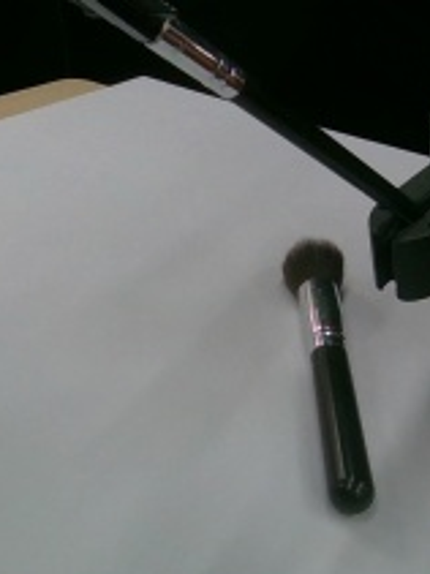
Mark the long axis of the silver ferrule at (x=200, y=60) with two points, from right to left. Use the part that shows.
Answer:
(x=242, y=90) and (x=156, y=29)
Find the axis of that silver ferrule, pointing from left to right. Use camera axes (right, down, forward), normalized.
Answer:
x=0.68, y=0.24, z=0.70
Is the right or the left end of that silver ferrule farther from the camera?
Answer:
right
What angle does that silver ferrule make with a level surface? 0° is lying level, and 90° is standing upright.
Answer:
31°
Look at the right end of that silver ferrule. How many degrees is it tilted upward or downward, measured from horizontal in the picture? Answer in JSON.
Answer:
{"direction": "down", "degrees": 35}
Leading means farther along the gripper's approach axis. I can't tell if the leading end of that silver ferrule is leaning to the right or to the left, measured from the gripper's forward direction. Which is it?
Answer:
right
